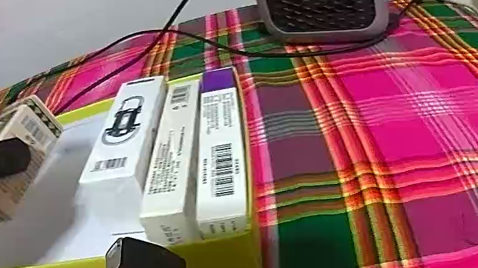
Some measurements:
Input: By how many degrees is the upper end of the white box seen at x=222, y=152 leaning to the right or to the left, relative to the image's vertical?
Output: To the left by 1 degree
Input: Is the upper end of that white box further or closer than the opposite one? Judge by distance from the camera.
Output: Further
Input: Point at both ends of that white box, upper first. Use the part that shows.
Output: x=220, y=67 and x=221, y=238
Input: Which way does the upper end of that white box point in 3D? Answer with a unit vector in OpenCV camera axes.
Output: x=-0.04, y=-0.58, z=0.82
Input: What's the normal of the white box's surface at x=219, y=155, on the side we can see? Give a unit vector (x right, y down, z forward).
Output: x=-0.19, y=-0.80, z=-0.57
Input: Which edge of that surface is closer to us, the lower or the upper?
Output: The lower edge
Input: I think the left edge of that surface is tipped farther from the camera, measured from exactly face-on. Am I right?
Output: Yep
